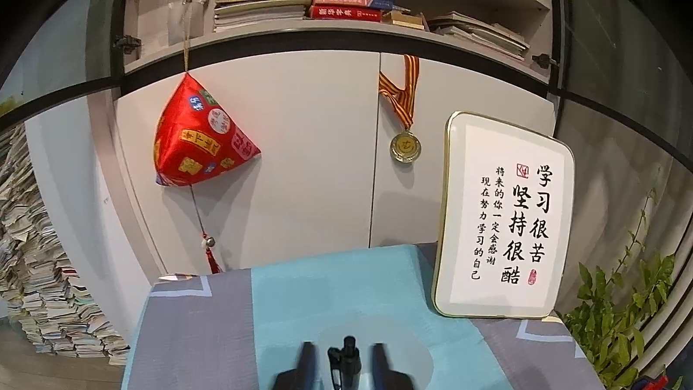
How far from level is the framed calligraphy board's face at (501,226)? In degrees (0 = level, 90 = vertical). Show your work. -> Normal (right, down, forward): [-0.07, -0.02, -1.00]
Up: [0.02, -0.91, -0.41]
Result: 65 degrees
